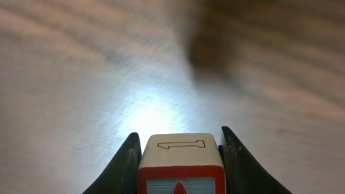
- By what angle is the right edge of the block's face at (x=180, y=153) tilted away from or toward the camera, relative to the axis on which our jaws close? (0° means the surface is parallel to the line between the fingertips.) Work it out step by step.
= Normal (right, down, forward): [-0.02, -0.97, -0.25]
Line between the fingertips: [1.00, 0.01, -0.01]
Result: Toward by 1 degree.
